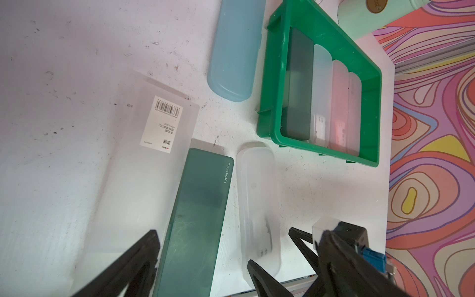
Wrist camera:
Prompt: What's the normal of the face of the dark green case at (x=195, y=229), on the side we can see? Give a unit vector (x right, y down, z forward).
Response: [0.50, 0.00, -0.87]

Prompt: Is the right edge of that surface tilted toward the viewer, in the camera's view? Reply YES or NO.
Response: NO

